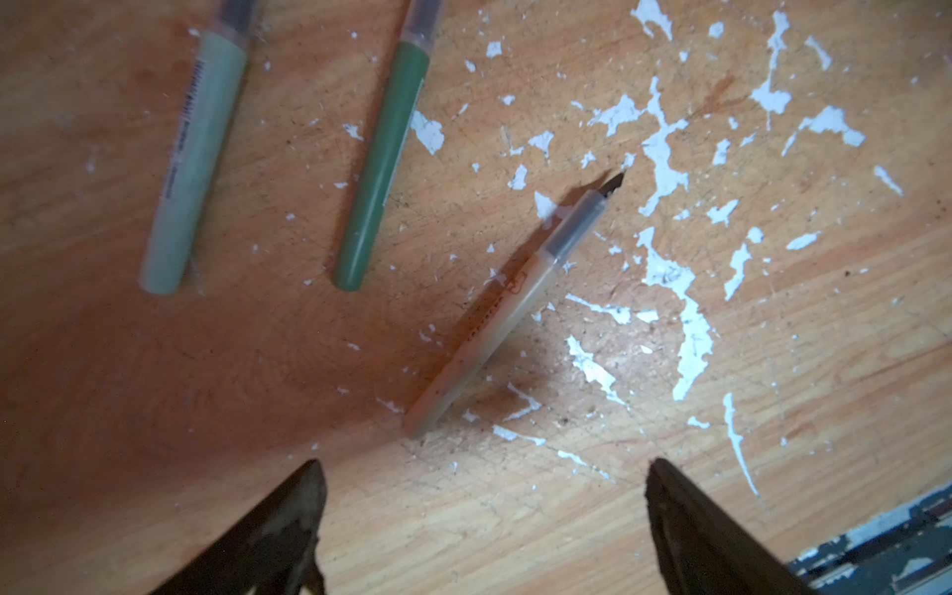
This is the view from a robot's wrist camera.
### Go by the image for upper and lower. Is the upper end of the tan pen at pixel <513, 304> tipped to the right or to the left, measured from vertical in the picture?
Right.

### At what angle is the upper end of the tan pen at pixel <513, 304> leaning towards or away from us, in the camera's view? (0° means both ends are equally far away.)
0°.

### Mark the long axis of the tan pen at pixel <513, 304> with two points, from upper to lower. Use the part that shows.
<620, 171> and <407, 434>

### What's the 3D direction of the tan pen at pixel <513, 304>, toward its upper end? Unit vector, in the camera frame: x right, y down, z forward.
(0.65, -0.76, -0.06)

